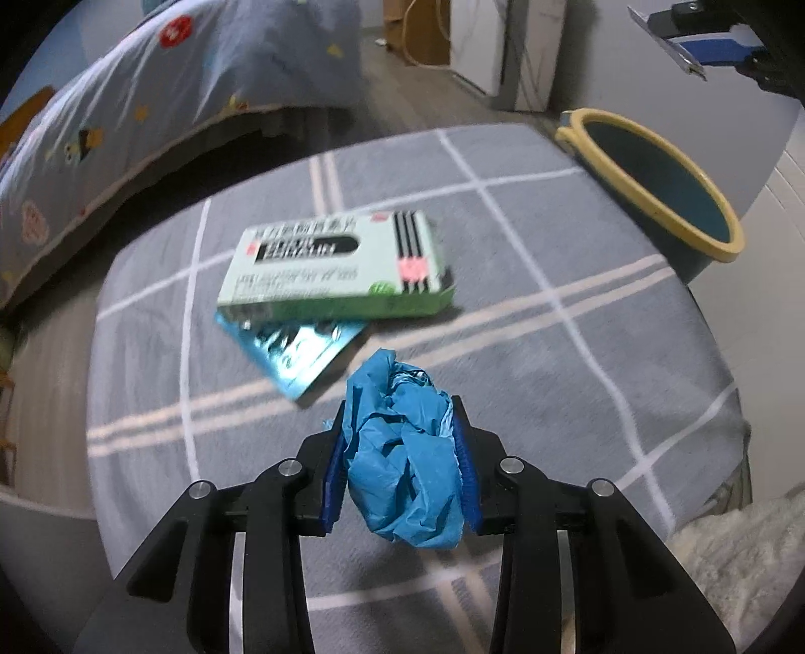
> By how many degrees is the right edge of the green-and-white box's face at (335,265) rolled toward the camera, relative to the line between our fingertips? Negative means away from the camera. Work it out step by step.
Normal (right, down, forward): [0.06, -0.54, -0.84]
Line between the fingertips: [1.00, 0.01, 0.01]
Result: -3
